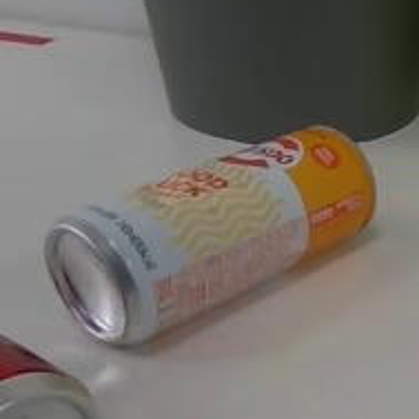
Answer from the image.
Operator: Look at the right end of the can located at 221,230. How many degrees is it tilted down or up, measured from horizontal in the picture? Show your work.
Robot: Ends: right 365,159; left 67,306
Result: 26° up
